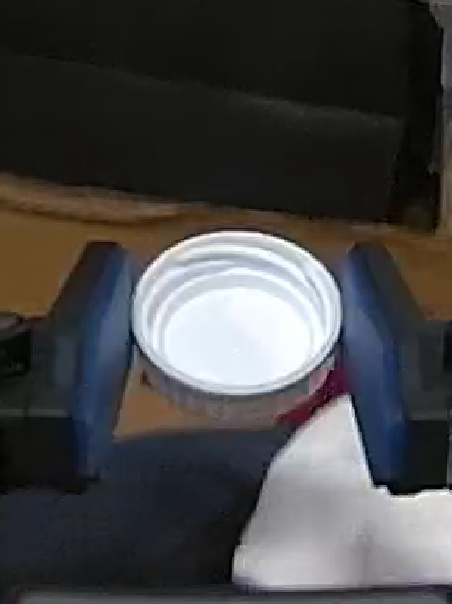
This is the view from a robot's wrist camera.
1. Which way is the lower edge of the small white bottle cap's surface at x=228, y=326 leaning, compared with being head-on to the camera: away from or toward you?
toward me
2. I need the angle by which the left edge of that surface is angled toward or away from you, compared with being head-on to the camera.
toward me by 4°
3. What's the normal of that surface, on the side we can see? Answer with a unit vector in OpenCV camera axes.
x=0.06, y=-0.37, z=-0.93
